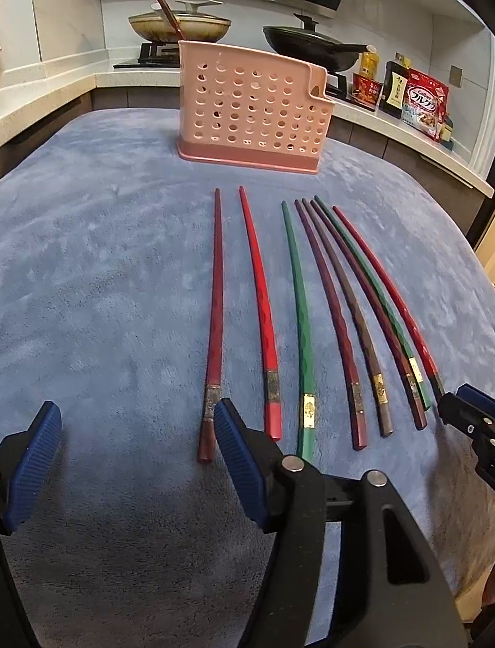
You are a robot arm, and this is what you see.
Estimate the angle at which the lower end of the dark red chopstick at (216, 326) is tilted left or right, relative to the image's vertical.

3° left

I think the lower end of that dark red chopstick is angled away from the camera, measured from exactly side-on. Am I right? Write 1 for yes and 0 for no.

0

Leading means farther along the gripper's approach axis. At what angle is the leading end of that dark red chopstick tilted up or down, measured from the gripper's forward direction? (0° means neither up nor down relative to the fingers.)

39° up

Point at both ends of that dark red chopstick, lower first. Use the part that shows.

(203, 463) and (217, 188)

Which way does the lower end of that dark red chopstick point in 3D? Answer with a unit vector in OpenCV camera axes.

x=0.02, y=0.80, z=-0.60

